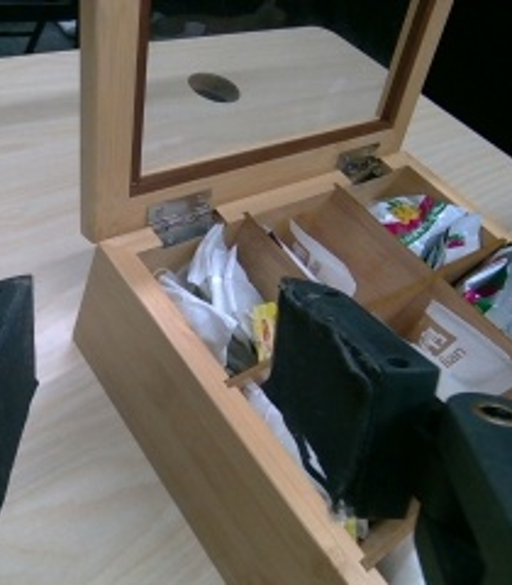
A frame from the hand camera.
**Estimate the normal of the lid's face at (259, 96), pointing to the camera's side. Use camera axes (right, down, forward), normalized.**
[0.73, 0.36, -0.59]

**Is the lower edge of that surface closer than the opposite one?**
nope

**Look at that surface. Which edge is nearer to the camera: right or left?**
the left edge

